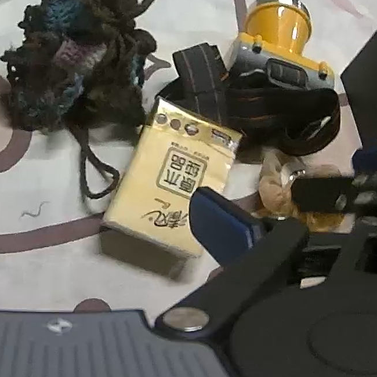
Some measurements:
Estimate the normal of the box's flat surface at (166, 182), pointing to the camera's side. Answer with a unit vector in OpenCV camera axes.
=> [0.35, -0.22, -0.91]
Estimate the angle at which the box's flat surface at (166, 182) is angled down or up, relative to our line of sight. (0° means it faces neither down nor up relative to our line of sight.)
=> up by 14 degrees
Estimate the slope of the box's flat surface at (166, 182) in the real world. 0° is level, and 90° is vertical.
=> 7 degrees
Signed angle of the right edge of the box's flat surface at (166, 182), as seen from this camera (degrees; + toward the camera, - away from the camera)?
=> -18
